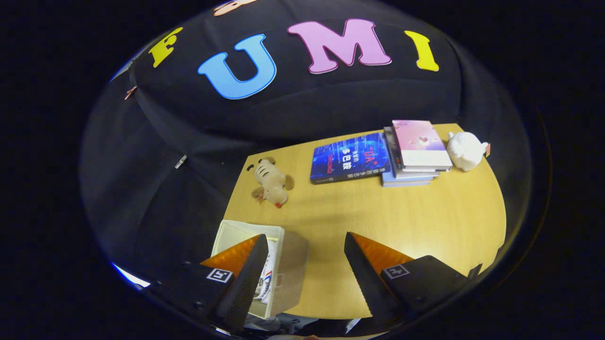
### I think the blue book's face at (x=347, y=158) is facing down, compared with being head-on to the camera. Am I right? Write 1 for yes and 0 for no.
0

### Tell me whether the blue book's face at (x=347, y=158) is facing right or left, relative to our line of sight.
left

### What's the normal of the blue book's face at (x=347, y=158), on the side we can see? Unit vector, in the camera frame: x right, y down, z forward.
(-0.49, -0.61, -0.62)

